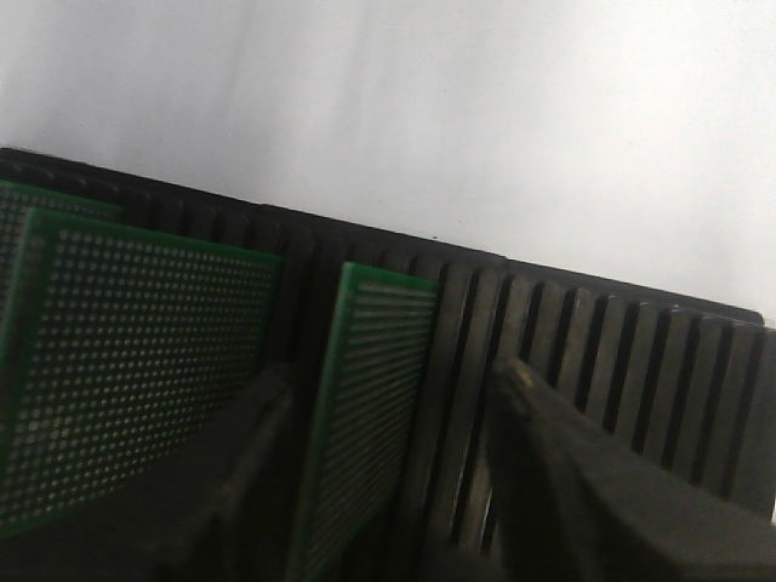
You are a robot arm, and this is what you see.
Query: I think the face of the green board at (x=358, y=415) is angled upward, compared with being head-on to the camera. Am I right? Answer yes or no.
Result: no
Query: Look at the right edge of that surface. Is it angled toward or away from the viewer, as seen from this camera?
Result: away
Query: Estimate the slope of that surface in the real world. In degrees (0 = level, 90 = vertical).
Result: 72°
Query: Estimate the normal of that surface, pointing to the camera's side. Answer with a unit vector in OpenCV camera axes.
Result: (0.93, 0.20, -0.30)
